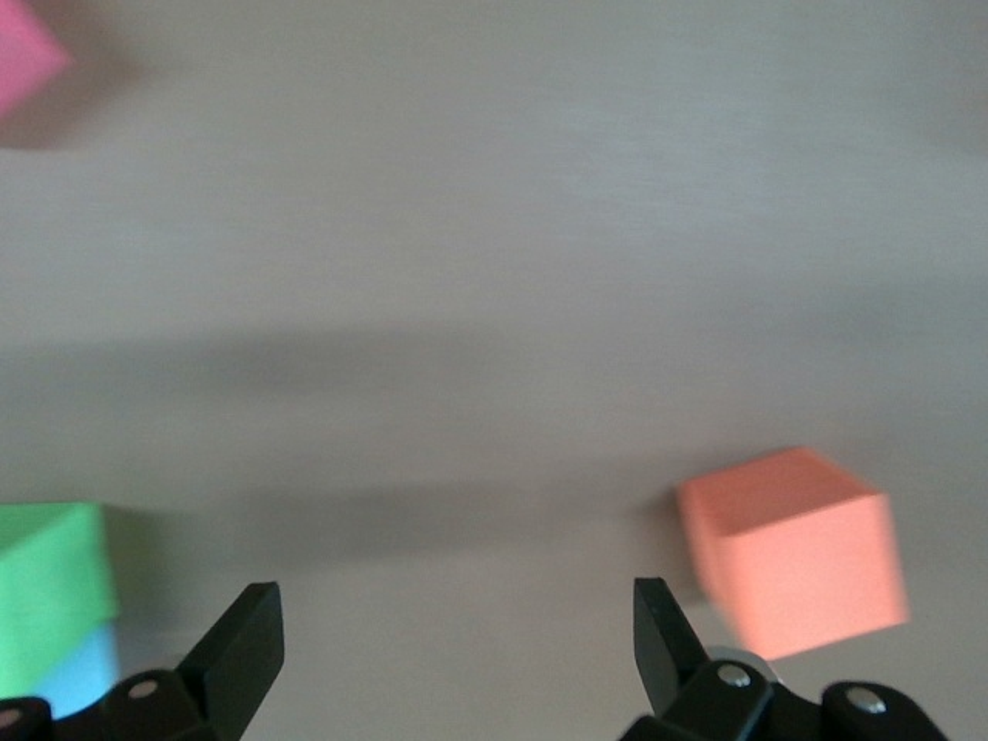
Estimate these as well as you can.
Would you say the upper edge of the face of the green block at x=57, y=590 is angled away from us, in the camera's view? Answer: No
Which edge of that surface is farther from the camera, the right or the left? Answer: The right edge
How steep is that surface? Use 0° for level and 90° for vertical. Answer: 87°
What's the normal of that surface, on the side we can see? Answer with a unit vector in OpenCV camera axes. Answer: x=1.00, y=0.08, z=-0.02
